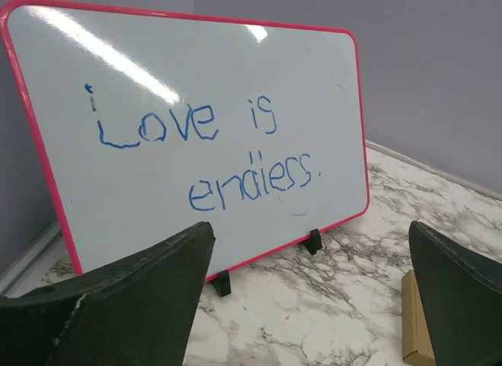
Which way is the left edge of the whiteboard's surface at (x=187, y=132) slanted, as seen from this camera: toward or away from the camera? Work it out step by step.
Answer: Normal (right, down, forward): [0.49, 0.09, -0.87]
Result: toward the camera
